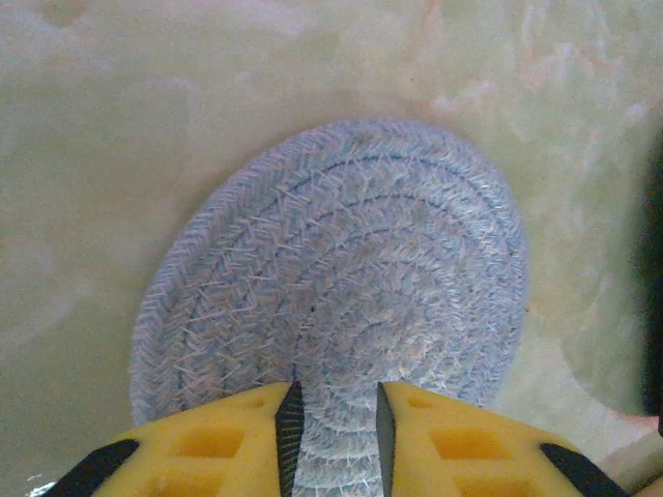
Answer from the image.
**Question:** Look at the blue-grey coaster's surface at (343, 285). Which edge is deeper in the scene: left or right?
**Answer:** The right edge.

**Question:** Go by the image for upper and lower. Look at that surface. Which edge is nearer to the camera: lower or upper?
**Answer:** The upper edge.

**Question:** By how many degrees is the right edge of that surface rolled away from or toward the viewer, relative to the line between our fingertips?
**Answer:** 29 degrees away from the viewer.

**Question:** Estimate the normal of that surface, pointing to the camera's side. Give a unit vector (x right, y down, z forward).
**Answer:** x=0.46, y=0.24, z=-0.85

